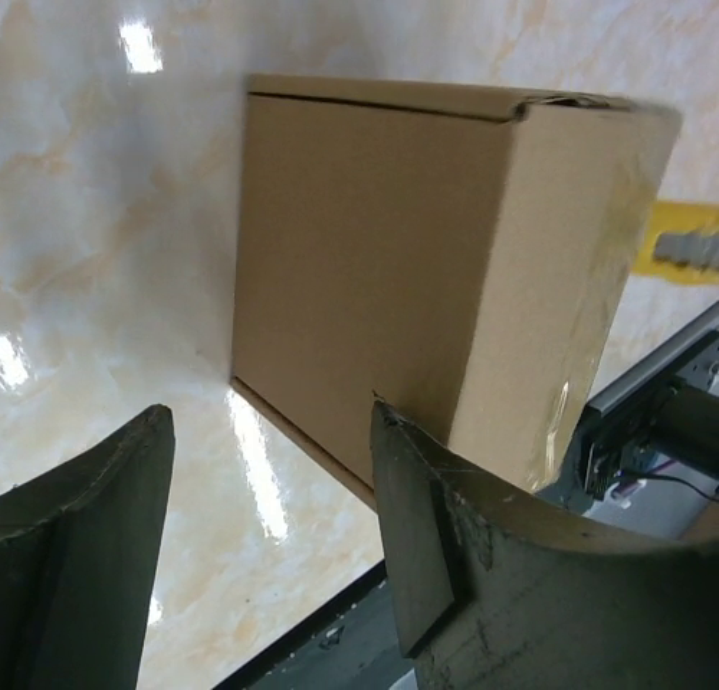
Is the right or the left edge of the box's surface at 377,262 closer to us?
right
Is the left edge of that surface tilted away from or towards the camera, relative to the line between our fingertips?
away
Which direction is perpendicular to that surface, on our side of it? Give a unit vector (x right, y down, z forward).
(-0.76, 0.16, -0.63)
